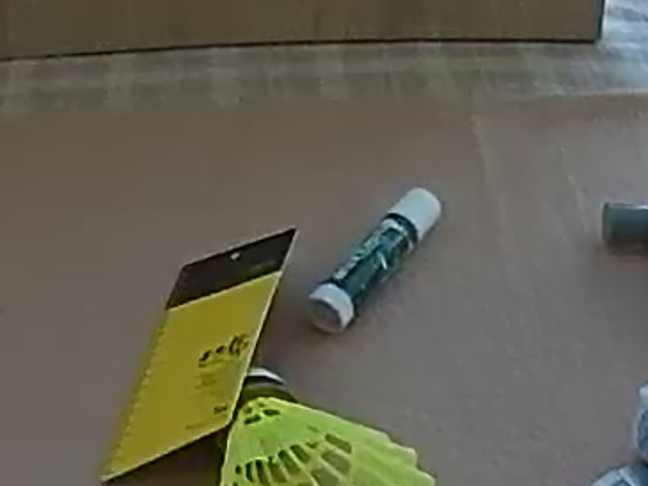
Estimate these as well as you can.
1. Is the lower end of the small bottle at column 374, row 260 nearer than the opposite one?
Yes.
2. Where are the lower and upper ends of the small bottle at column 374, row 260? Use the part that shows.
column 313, row 325 and column 434, row 194
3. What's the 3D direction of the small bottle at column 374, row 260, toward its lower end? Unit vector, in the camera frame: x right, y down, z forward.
x=-0.55, y=0.55, z=-0.63
